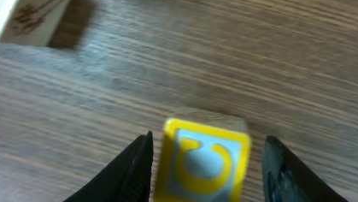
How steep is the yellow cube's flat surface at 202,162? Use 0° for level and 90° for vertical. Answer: 1°.
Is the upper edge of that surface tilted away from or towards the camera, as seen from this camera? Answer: Towards.
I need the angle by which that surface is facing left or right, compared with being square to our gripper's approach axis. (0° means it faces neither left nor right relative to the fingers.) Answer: 4° left.
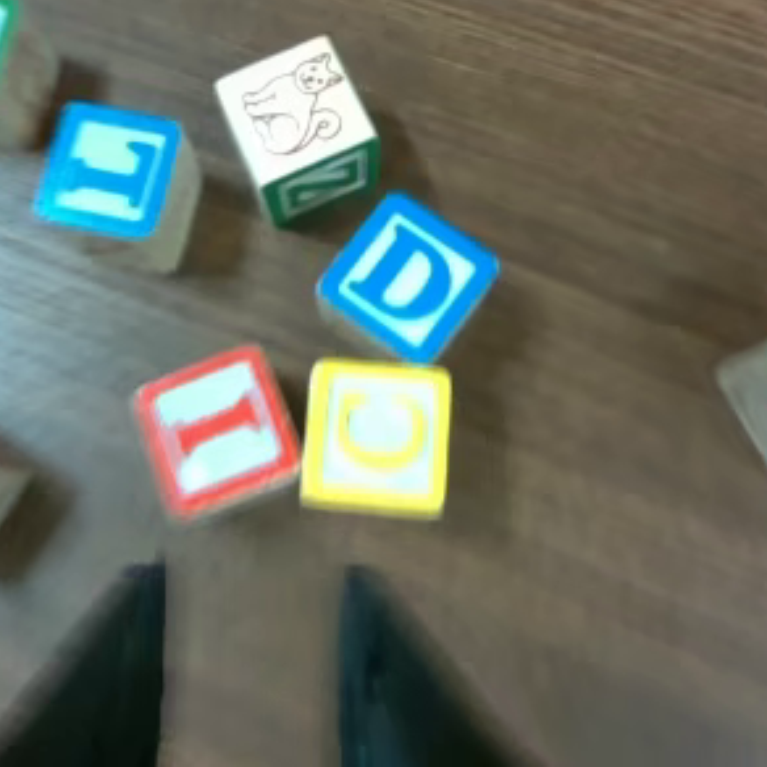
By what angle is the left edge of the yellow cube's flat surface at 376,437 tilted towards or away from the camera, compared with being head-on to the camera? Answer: 2° towards.
